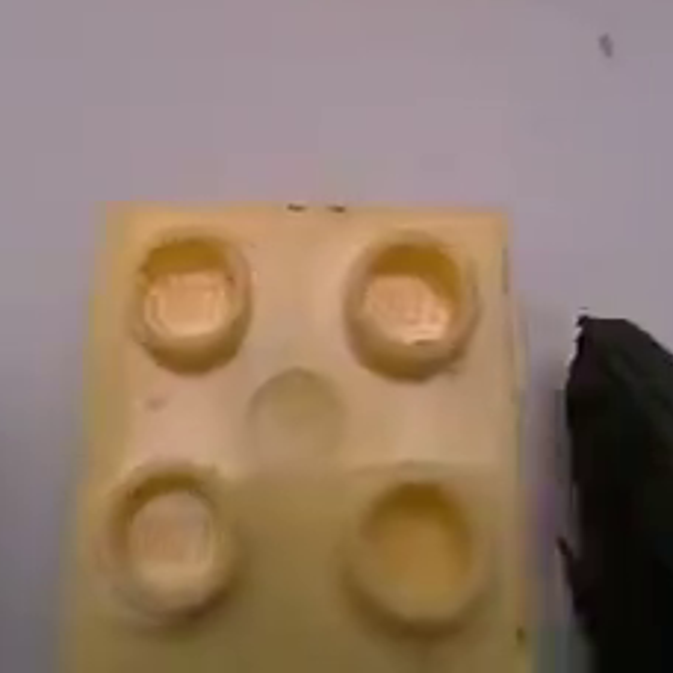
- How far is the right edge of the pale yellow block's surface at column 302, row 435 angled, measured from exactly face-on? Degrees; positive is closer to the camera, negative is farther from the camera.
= -2
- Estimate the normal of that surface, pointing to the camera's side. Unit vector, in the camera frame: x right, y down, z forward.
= (0.06, -0.13, -0.99)
